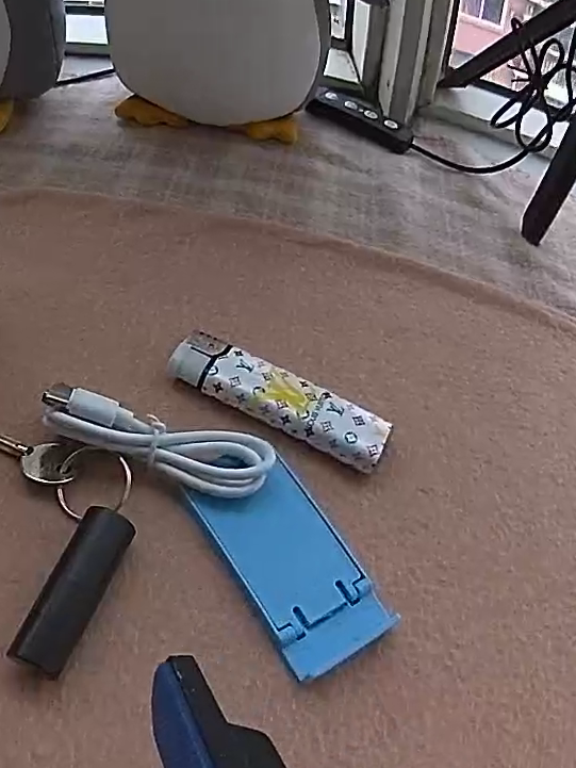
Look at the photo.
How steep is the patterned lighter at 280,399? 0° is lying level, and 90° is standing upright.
0°
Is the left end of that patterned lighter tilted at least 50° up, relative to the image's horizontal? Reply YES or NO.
NO
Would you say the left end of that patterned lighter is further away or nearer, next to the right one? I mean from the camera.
Further away
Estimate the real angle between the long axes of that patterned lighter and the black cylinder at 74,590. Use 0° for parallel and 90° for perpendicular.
81°
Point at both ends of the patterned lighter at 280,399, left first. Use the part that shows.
175,346 and 383,456
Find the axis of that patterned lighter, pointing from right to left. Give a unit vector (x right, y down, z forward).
x=-0.89, y=-0.44, z=0.15
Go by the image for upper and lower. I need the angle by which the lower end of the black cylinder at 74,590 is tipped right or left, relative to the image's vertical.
Left by 29°
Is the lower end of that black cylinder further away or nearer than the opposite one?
Nearer
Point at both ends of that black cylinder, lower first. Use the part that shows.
30,669 and 116,511
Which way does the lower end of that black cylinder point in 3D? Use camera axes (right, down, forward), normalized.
x=-0.28, y=0.72, z=-0.63
